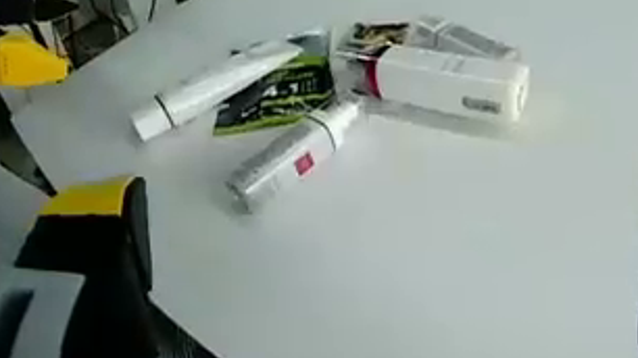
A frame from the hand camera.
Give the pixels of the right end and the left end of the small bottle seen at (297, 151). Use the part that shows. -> (359, 103) and (235, 198)
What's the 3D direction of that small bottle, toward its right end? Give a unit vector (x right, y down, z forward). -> (0.70, -0.61, 0.37)
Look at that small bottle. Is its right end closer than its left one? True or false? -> False.
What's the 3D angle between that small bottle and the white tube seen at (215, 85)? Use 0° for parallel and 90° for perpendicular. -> 3°.
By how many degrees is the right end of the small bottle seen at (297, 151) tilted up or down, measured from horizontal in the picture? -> Up by 37°.
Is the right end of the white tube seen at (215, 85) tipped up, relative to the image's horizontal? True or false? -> True.
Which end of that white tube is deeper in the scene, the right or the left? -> The right end.
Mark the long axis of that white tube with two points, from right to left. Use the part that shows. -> (296, 39) and (135, 130)
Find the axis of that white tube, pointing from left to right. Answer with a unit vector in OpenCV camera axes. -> (0.73, -0.59, 0.33)
